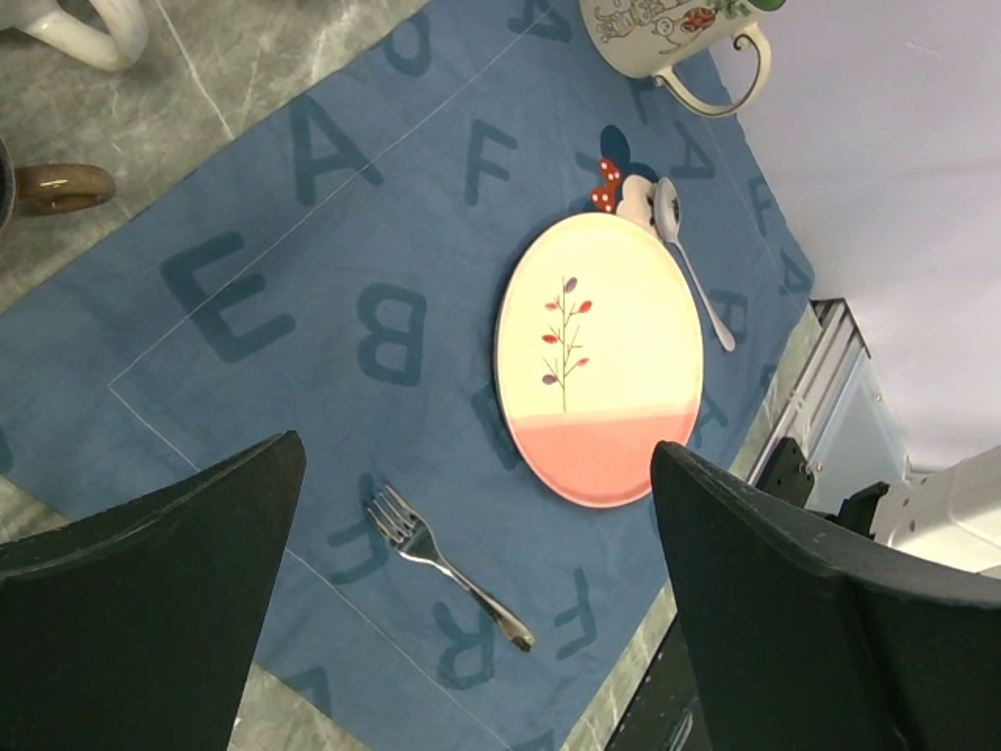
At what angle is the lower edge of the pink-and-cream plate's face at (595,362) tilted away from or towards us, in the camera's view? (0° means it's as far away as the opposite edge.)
3° towards.

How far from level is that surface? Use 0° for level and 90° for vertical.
1°.

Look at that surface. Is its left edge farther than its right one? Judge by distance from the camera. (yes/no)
No.

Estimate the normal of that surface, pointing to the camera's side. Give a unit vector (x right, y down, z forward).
(0.58, -0.02, -0.81)

